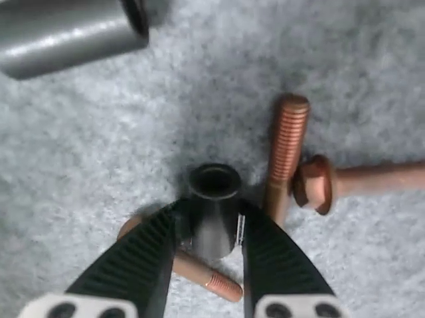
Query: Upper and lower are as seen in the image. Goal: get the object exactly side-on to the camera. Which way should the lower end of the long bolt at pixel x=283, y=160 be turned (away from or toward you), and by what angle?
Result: Turn it toward me by 33 degrees
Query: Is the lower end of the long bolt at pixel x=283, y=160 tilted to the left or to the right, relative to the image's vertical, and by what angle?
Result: Left by 11 degrees
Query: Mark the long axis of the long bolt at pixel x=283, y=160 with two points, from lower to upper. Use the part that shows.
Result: x=271, y=225 and x=295, y=94
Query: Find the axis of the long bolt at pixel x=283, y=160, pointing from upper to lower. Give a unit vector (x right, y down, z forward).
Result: (-0.03, 0.84, 0.54)
